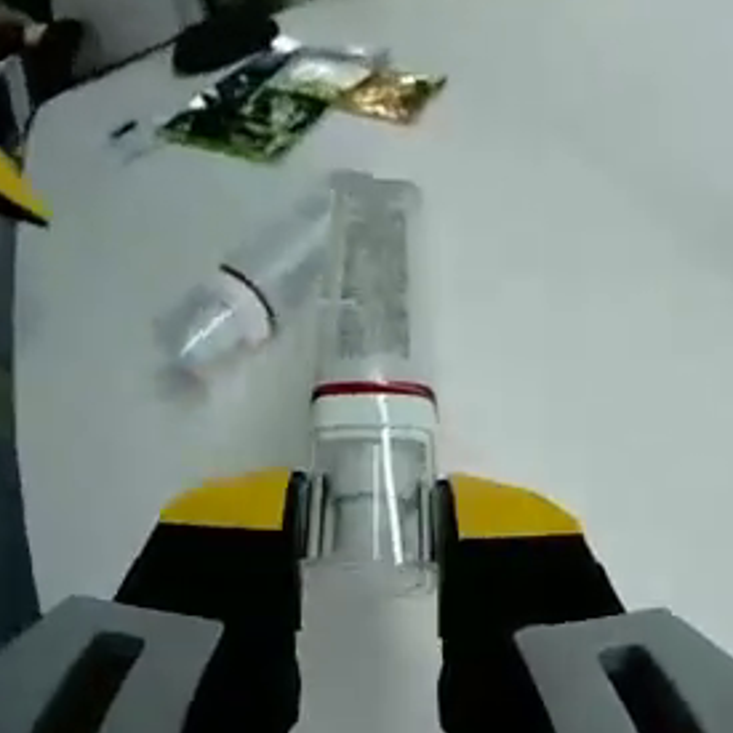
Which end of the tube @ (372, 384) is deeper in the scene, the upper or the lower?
the upper end
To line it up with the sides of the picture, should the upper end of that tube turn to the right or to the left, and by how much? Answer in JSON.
{"turn": "right", "degrees": 1}
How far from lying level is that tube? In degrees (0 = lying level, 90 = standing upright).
2 degrees
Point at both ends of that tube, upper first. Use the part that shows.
(369, 174) and (373, 593)
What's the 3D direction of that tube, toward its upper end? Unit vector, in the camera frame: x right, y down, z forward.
x=0.00, y=-0.84, z=0.55
